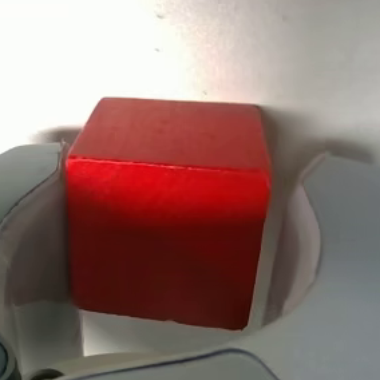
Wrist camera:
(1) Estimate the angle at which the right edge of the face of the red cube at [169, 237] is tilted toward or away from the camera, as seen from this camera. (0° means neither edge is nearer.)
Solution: 4° toward.
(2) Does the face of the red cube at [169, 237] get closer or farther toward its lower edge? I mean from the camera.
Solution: Farther.
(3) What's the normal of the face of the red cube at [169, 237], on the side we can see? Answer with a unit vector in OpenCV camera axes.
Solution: (-0.03, 0.43, -0.90)
